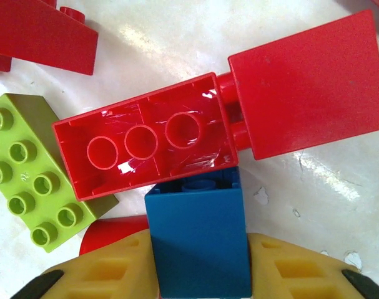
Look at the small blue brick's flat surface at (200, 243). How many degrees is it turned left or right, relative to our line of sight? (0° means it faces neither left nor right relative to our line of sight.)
left by 10°

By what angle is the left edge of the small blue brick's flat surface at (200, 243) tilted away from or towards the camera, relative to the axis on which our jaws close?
away by 9°

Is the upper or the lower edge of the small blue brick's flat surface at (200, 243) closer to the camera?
upper

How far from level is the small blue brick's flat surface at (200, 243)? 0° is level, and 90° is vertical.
2°

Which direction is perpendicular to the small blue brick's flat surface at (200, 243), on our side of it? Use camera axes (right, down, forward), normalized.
x=-0.19, y=0.17, z=-0.97

